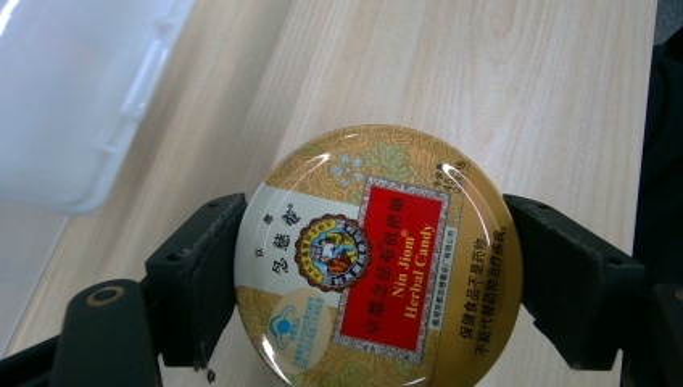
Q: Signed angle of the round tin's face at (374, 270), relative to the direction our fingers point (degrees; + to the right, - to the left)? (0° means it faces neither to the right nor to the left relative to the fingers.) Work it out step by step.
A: Normal (right, down, forward): [-0.02, -0.10, -1.00]
Fingers: [0.00, -0.30, 0.95]
Result: -1
